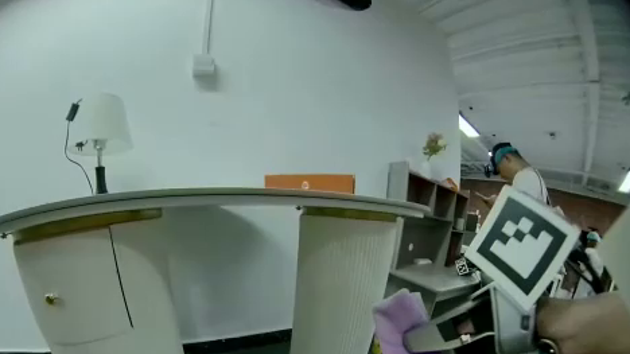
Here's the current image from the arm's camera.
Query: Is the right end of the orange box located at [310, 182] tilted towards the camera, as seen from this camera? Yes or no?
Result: yes
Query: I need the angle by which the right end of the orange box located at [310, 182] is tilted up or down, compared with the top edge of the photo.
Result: 1 degree down
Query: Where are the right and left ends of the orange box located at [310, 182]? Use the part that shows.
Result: [355, 184] and [265, 182]
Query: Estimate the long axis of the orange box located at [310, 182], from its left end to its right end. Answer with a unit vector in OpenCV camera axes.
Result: x=0.98, y=0.02, z=-0.18
